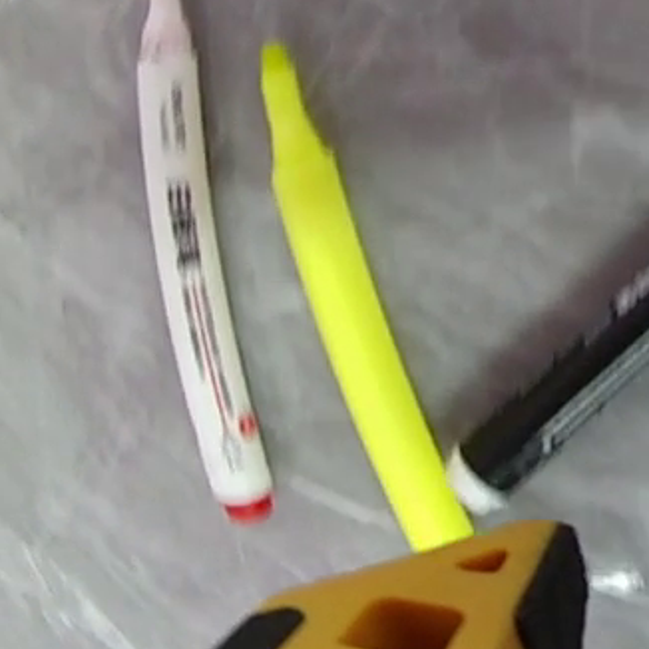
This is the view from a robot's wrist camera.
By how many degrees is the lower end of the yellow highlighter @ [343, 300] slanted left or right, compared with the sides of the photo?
right by 19°
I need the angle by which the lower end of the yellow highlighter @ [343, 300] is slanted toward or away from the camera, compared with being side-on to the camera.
away from the camera by 7°
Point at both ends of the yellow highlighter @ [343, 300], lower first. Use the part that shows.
[446, 545] and [271, 44]
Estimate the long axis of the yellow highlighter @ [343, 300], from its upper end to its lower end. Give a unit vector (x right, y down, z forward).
(0.33, 0.93, 0.12)
